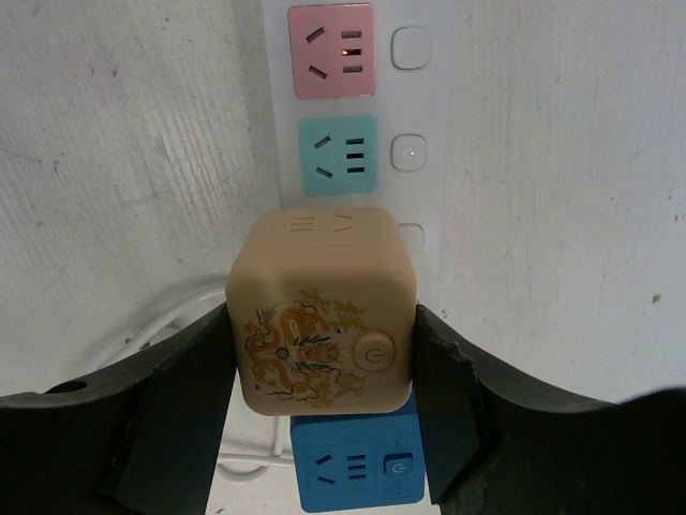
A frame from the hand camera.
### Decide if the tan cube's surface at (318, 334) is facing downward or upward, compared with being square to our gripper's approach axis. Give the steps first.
Normal (right, down, forward): x=0.06, y=0.27, z=-0.96
Fingers: x=0.01, y=-0.77, z=0.64
Result: upward

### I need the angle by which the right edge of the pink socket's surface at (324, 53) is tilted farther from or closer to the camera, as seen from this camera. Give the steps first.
Normal (right, down, forward): x=0.06, y=0.43, z=-0.90
Result: farther from the camera by 1°

